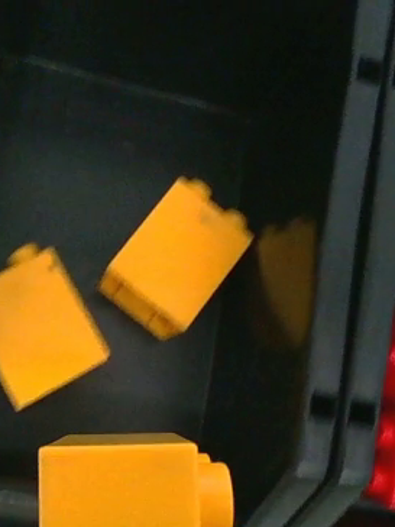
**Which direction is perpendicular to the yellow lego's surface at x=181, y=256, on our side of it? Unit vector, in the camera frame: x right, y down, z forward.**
x=0.27, y=-0.23, z=-0.94

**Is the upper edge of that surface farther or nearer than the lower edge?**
farther

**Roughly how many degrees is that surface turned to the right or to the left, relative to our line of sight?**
right by 14 degrees

